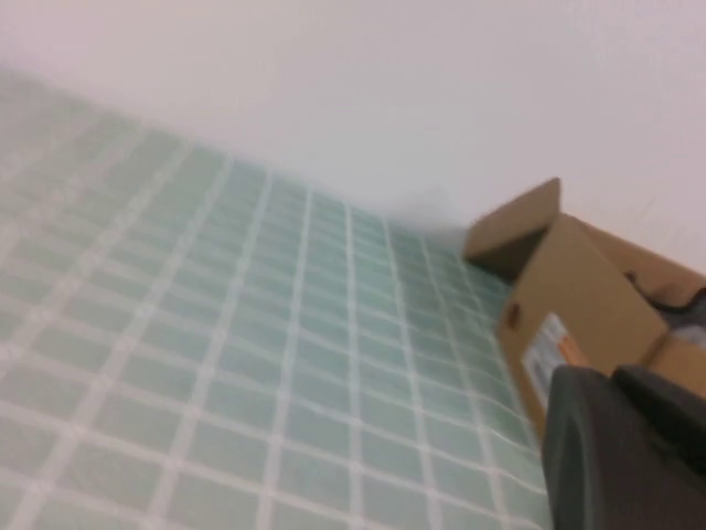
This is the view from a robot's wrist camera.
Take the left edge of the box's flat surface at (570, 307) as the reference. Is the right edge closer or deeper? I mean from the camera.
Closer
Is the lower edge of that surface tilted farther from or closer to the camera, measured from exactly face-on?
Closer
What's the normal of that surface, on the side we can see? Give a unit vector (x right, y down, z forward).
[-0.93, -0.31, -0.18]
